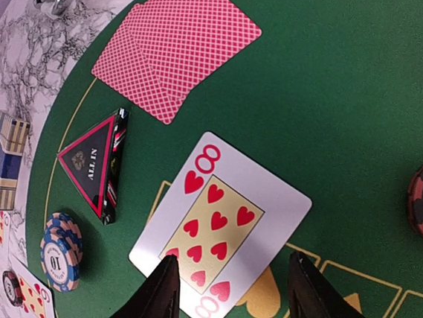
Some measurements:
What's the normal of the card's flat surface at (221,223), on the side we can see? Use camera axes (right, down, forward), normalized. x=-0.37, y=-0.11, z=-0.92
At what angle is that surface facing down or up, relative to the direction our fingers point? 37 degrees up
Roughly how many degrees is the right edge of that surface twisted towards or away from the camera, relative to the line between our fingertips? 17 degrees towards the camera
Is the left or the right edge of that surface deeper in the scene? the left edge
